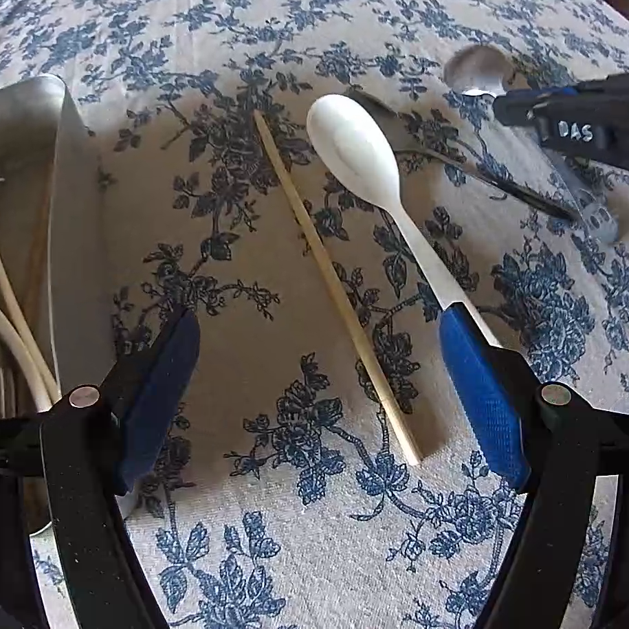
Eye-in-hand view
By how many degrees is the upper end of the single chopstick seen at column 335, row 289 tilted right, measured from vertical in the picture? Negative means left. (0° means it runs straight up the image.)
-25
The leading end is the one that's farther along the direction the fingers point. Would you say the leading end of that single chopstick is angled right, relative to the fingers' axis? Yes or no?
no
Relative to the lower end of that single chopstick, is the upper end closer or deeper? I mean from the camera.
deeper
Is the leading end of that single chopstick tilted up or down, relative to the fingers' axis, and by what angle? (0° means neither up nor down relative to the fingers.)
39° up
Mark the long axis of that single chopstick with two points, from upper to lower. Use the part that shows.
column 254, row 111 and column 419, row 465
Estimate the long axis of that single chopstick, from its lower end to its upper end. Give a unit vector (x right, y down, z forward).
[-0.37, -0.87, 0.33]
